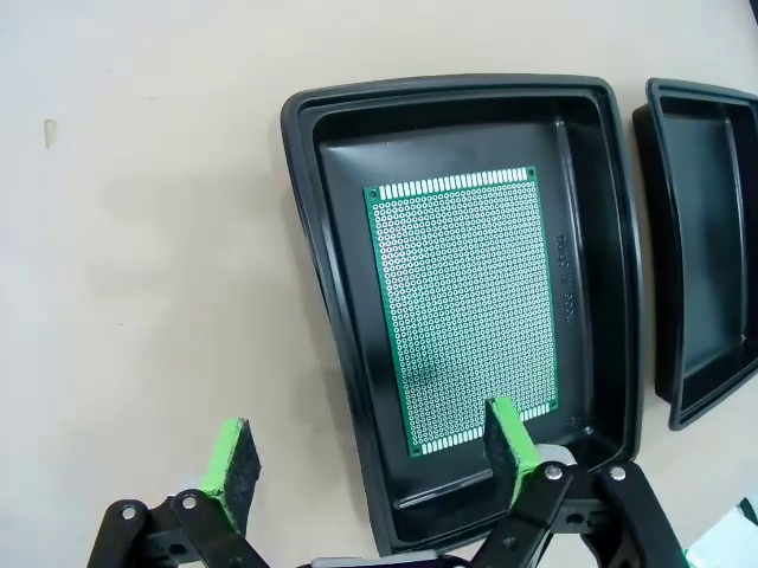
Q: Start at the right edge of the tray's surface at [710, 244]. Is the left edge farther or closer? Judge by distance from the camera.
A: closer
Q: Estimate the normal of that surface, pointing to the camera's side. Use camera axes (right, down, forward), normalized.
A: x=0.20, y=0.11, z=-0.97
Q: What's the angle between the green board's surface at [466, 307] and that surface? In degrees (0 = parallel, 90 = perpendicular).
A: 1°
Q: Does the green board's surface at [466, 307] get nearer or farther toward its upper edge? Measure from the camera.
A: nearer
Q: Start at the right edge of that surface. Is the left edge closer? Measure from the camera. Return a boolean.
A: true
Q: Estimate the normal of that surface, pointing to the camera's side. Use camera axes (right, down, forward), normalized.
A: x=0.22, y=0.11, z=-0.97
